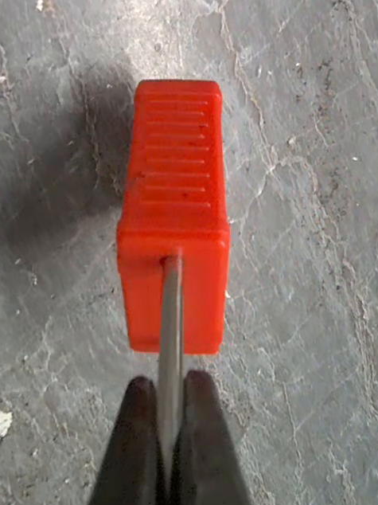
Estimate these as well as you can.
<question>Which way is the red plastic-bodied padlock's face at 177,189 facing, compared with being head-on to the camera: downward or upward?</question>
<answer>Upward.</answer>
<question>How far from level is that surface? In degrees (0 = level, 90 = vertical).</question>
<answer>65°.</answer>
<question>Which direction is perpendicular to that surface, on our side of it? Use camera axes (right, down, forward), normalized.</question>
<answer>x=0.03, y=-0.62, z=-0.78</answer>
